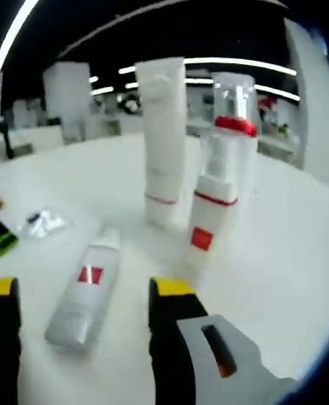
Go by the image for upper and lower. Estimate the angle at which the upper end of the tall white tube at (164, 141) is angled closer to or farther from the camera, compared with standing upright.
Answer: Farther by 4 degrees
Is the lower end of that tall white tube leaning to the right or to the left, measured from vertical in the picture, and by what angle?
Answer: 0 degrees
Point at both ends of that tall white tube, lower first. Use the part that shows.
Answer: (158, 227) and (157, 56)
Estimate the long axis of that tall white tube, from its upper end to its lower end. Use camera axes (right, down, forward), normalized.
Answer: (-0.10, 0.91, 0.41)
